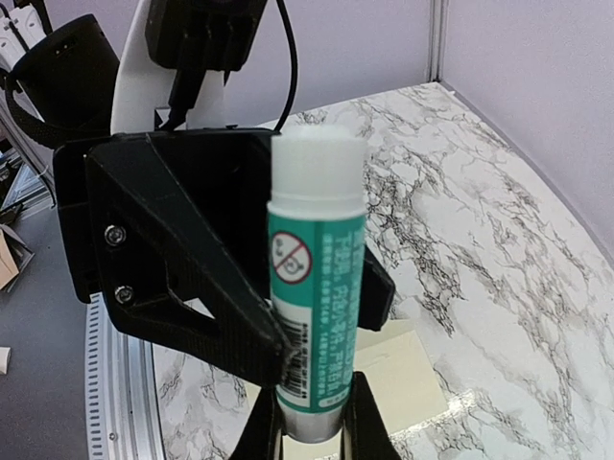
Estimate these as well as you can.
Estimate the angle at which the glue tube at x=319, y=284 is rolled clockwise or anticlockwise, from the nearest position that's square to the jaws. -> 1° anticlockwise
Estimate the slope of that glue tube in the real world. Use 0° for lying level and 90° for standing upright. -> 54°
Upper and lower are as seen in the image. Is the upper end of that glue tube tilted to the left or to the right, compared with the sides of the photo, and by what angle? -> 0°
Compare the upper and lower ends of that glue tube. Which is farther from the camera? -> The lower end
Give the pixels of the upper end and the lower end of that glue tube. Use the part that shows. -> x=317, y=125 and x=318, y=443
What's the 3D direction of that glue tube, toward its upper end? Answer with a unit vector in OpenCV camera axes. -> (-0.02, -0.95, -0.30)
